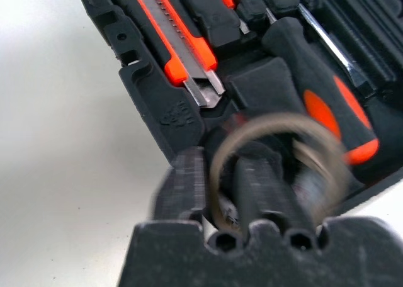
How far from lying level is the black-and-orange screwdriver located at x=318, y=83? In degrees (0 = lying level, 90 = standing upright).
2 deg
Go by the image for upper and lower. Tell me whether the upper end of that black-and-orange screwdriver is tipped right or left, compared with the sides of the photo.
left
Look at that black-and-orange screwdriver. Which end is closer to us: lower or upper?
the lower end
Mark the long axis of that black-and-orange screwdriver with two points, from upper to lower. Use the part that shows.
x=264, y=11 and x=373, y=158
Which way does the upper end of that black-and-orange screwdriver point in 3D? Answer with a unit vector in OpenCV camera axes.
(-0.45, -0.84, 0.29)
